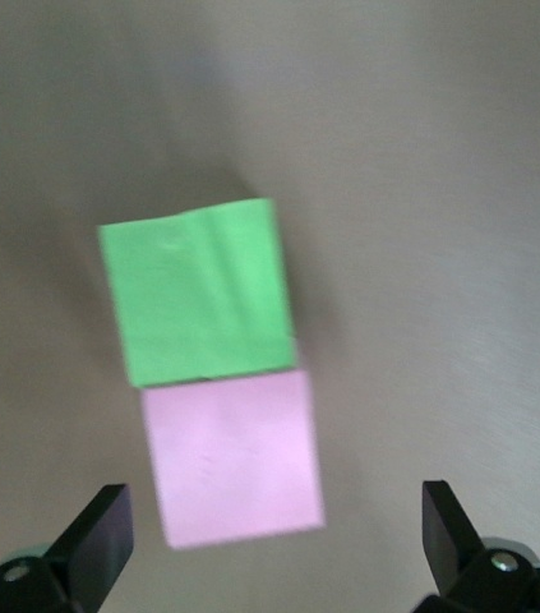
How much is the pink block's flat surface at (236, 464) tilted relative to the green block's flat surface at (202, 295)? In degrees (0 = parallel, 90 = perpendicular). 3 degrees.
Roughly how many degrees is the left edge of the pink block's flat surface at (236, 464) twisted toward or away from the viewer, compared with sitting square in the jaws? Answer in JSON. {"direction": "toward", "degrees": 2}
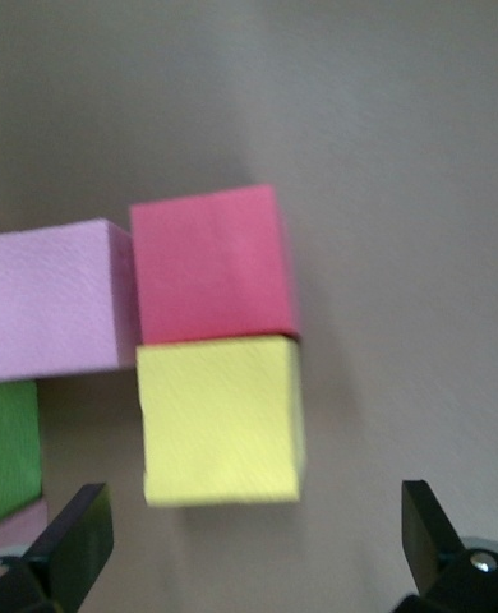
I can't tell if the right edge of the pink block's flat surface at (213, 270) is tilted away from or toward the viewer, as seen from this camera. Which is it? Toward.
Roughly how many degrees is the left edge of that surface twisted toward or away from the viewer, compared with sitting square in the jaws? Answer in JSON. {"direction": "away", "degrees": 5}
